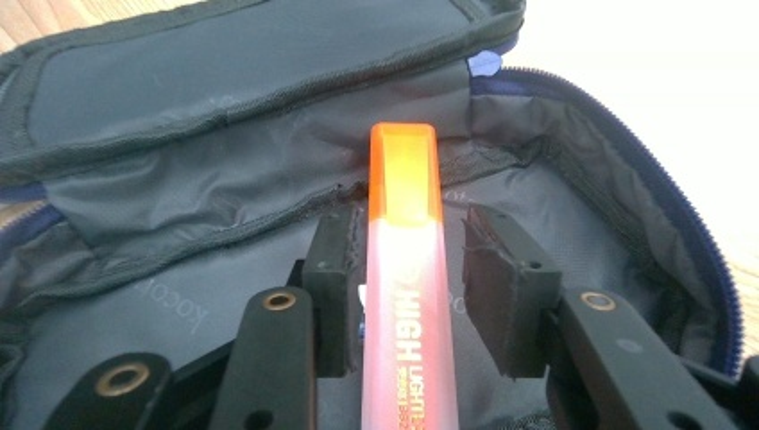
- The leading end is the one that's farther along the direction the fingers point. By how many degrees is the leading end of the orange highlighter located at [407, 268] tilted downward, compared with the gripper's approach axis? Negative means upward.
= -45
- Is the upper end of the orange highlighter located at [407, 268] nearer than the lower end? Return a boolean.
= False
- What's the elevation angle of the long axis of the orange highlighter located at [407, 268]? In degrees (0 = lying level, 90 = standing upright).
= 1°.
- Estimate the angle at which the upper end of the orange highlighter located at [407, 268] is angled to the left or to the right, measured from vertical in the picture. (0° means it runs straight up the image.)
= Left by 2°.
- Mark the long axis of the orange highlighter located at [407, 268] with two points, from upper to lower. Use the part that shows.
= [401, 123] and [413, 429]
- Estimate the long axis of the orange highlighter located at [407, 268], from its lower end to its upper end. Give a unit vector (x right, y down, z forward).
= (0.00, -0.89, 0.45)
